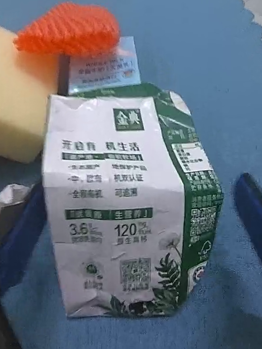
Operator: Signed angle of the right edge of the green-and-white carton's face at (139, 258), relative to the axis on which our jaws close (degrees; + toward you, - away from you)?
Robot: -7
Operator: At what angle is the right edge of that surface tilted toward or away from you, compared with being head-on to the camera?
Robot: Away by 9 degrees
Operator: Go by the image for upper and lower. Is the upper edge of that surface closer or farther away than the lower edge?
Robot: Closer
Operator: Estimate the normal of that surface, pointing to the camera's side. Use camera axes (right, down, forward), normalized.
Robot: [0.09, 0.36, -0.93]
